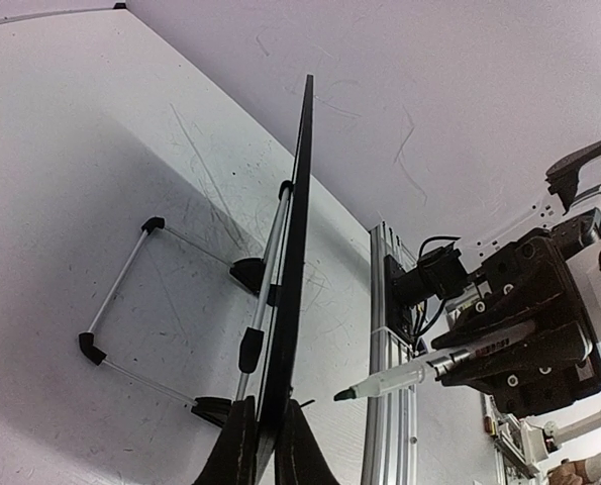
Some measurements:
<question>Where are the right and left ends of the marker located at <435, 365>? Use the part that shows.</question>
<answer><534, 323> and <333, 396></answer>
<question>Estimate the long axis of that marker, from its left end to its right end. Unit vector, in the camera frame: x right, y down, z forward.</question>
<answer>[0.93, -0.07, 0.36]</answer>
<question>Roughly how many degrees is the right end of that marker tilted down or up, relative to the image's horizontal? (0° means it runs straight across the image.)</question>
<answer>Up by 20°</answer>
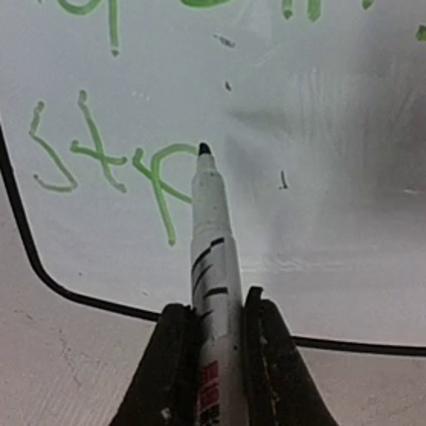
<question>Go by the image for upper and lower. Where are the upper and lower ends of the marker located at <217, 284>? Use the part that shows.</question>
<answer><209, 143> and <225, 425></answer>
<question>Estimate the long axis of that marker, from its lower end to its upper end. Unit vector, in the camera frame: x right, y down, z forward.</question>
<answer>[-0.03, -0.61, 0.79]</answer>
